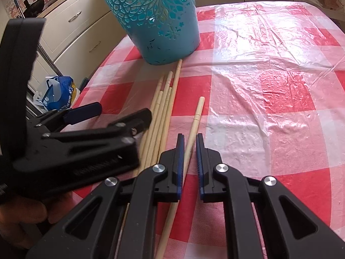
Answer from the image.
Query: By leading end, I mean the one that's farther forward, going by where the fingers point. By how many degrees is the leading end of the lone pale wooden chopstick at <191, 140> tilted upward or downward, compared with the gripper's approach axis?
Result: up by 38 degrees
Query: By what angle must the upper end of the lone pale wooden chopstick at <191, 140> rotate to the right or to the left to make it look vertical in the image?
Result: turn it left by 13 degrees
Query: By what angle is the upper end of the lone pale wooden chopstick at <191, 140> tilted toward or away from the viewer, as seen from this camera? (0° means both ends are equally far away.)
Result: away by 25 degrees
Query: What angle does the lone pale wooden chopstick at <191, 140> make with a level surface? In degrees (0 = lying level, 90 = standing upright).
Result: 2 degrees
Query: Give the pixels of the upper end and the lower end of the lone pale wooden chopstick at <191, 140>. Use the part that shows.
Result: <201, 96> and <181, 183>
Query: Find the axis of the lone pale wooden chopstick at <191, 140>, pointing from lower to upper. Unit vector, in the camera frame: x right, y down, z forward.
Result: [0.27, -0.87, 0.41]
